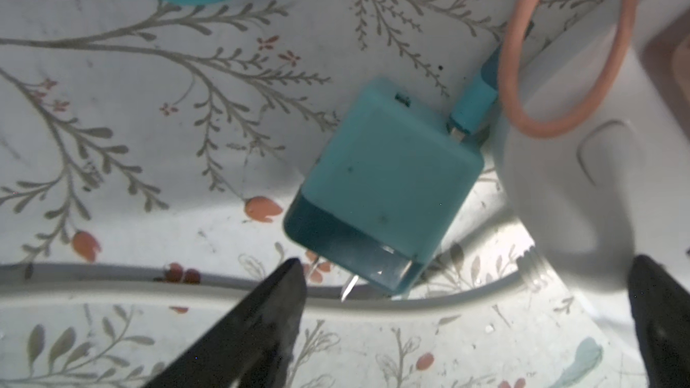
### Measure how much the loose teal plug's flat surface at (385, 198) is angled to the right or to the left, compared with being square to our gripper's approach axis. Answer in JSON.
{"direction": "right", "degrees": 6}

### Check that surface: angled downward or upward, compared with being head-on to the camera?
down

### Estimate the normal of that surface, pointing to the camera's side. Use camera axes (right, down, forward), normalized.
(-0.20, 0.44, -0.88)

